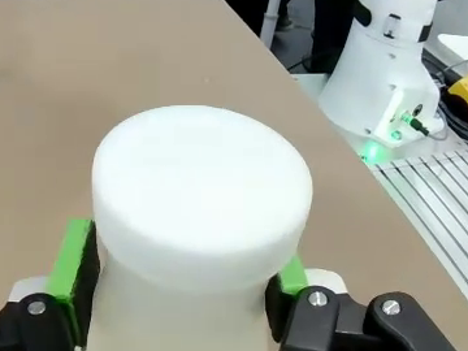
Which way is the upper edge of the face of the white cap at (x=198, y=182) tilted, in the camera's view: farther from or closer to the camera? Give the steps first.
Normal (right, down, forward): x=0.14, y=-0.75, z=-0.65
Result: farther
